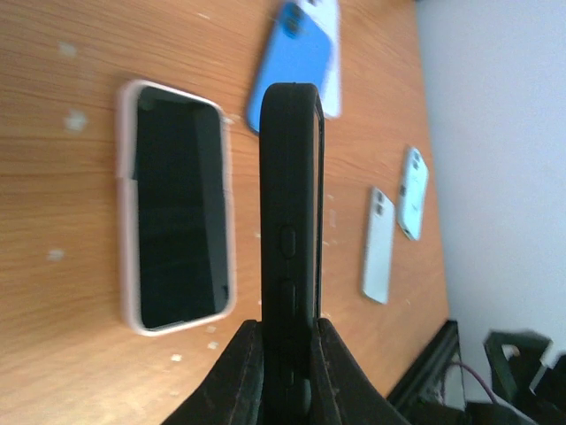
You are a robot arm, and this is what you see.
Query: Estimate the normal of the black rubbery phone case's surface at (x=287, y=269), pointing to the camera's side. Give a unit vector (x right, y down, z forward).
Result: [-0.14, 0.11, -0.99]
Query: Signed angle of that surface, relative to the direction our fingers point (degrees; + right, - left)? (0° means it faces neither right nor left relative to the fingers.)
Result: -8
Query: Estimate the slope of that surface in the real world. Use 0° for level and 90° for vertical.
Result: 60 degrees
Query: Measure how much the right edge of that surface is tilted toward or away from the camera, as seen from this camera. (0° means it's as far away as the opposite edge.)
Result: Toward by 7 degrees
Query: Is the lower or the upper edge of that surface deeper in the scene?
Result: Lower
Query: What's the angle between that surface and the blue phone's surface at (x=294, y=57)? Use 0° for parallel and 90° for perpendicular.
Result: 50 degrees
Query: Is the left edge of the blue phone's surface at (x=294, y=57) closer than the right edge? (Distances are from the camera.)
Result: Yes
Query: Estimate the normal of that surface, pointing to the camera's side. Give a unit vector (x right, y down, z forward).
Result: [0.66, -0.06, -0.75]
